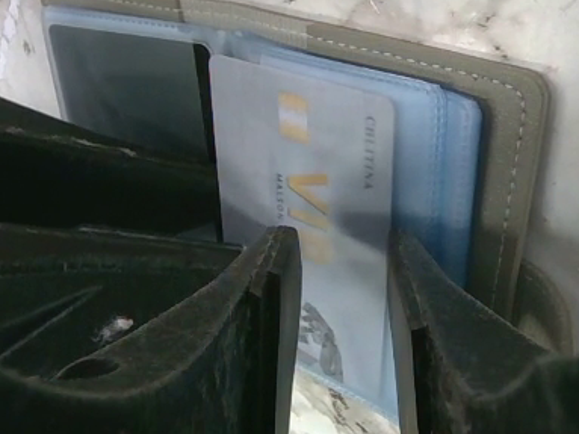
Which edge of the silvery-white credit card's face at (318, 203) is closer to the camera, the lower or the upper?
upper
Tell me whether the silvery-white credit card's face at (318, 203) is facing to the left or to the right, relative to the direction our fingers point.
left
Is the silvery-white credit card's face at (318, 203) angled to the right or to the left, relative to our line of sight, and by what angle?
left by 42°
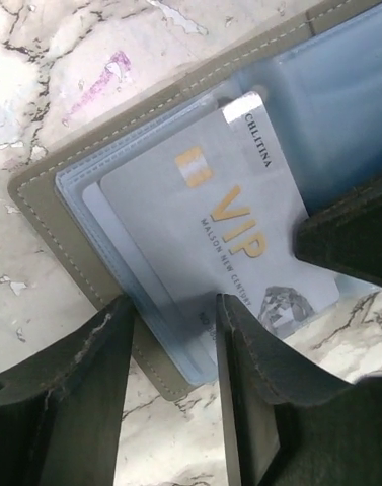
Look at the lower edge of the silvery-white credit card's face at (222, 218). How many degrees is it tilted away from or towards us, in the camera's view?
away by 18°
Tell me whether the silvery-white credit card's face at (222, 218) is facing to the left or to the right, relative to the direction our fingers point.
right
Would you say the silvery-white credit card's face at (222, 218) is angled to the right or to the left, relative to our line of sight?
right
